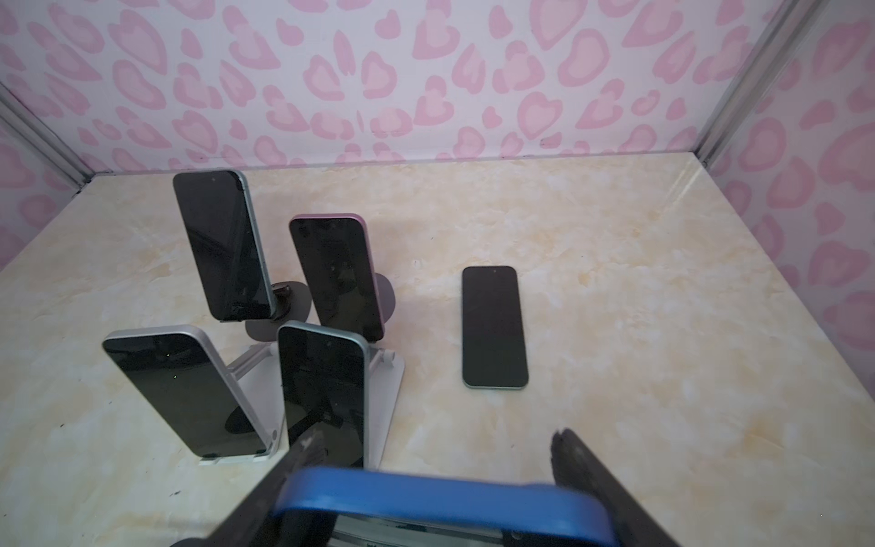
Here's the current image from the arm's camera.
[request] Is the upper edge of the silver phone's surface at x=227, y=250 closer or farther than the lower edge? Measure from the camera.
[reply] Closer.
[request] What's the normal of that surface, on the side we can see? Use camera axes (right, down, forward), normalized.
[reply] [-0.03, 0.32, -0.95]
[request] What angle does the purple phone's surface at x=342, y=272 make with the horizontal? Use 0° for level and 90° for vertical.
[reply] 71°.
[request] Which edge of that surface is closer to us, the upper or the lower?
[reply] Upper.
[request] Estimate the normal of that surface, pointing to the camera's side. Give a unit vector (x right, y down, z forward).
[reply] [-0.06, 0.57, -0.82]
